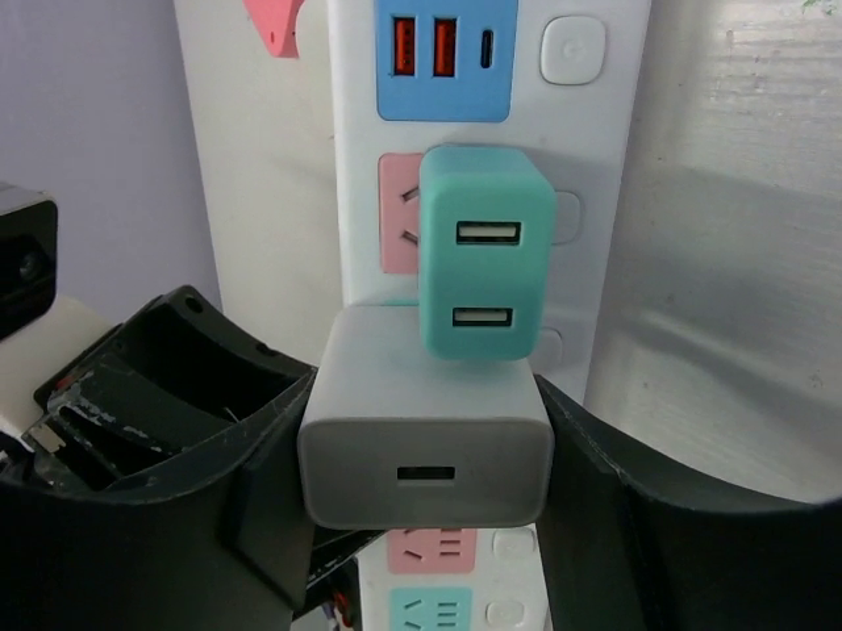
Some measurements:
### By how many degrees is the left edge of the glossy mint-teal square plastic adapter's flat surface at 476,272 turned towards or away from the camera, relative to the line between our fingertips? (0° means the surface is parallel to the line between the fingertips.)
Towards by 1 degree.

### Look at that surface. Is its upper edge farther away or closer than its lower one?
Closer.

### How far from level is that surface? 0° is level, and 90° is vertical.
53 degrees.

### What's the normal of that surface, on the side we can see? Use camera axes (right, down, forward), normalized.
x=0.00, y=0.36, z=-0.93

